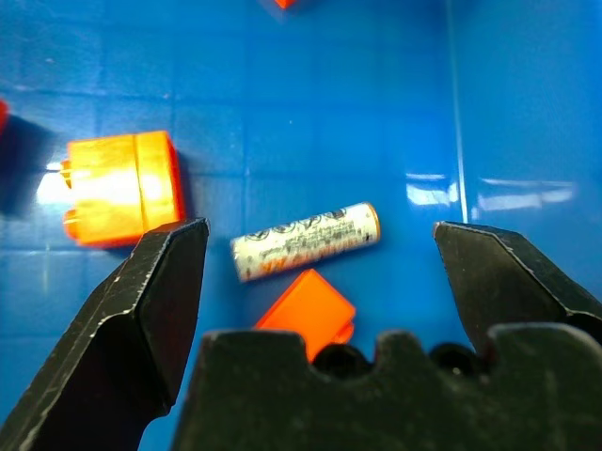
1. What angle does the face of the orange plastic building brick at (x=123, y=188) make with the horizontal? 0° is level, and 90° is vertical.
3°.
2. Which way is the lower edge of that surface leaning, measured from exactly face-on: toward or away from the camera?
Toward.
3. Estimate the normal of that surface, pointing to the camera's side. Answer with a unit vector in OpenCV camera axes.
(0.14, -0.19, -0.97)
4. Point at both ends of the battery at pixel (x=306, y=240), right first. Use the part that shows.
(x=378, y=218) and (x=234, y=263)
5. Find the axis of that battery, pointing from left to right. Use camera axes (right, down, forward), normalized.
(0.94, -0.28, 0.21)
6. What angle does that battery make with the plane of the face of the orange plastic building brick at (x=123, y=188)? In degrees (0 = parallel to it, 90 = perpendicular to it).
1°.
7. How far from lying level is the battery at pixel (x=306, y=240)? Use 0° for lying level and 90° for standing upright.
2°.
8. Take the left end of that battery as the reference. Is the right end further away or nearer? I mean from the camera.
Further away.
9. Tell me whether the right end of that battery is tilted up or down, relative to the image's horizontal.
Up.
